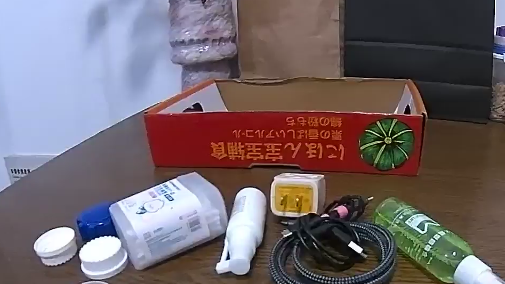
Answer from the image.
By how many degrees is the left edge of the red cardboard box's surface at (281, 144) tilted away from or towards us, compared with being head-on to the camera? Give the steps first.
Normal (right, down, forward): x=-0.29, y=0.37, z=-0.88
Result: 14 degrees away from us
